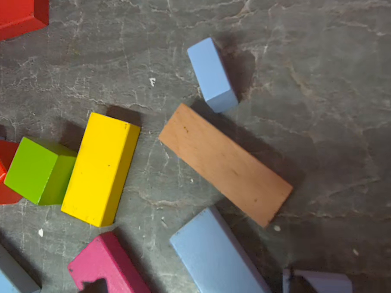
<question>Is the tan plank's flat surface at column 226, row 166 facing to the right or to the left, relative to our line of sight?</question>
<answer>Left.</answer>
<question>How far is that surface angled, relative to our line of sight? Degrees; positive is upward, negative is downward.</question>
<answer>2</answer>
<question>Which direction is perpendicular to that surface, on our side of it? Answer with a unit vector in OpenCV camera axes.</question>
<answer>[-0.28, -0.10, -0.95]</answer>
